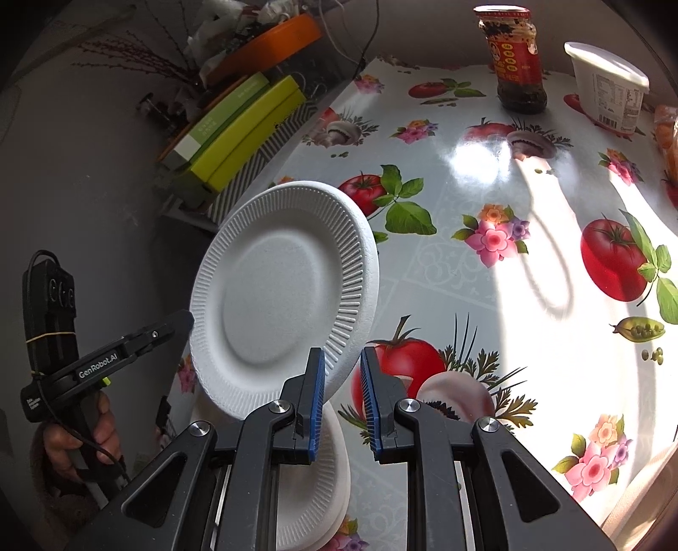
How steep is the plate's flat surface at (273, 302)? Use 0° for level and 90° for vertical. 8°
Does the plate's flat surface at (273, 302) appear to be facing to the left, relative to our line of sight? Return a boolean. true
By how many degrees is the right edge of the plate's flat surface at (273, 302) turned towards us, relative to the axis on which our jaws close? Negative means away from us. 30
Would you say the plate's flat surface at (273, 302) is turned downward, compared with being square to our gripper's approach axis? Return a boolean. false
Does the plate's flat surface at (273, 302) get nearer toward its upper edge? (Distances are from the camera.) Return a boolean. false
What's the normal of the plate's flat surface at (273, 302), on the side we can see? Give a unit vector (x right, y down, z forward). (-0.49, -0.33, -0.80)
